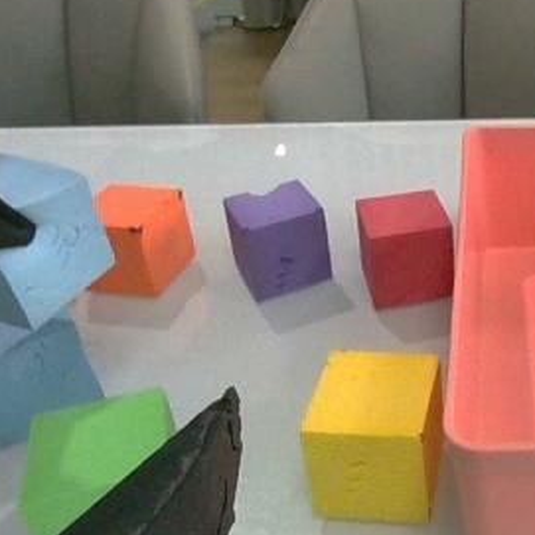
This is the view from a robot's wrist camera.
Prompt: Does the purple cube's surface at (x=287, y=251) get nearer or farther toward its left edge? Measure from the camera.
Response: nearer

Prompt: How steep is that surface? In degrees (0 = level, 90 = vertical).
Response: 89 degrees

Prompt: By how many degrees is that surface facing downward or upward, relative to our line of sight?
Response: 29 degrees down

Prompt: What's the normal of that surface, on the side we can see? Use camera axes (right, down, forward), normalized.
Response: (0.30, 0.48, -0.83)

